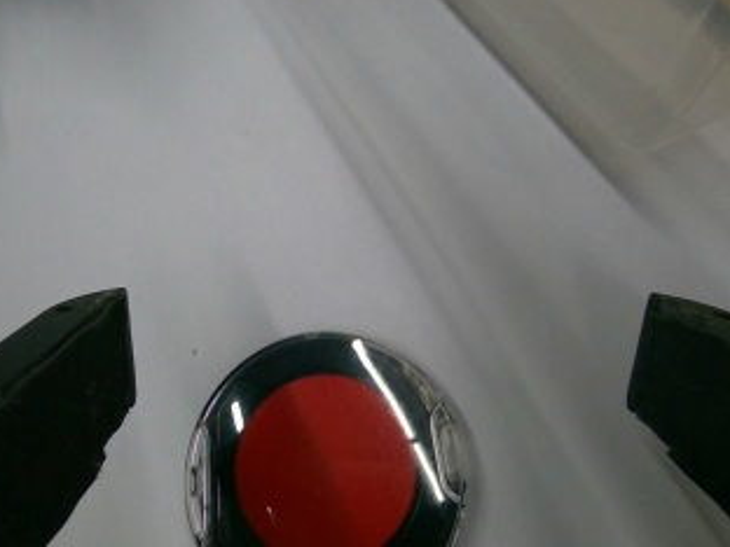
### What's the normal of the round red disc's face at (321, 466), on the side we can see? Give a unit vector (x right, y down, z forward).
[0.00, -0.39, -0.92]

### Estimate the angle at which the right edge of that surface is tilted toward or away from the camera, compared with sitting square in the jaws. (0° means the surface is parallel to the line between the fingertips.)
Toward by 4 degrees

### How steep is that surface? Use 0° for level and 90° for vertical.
1 degree

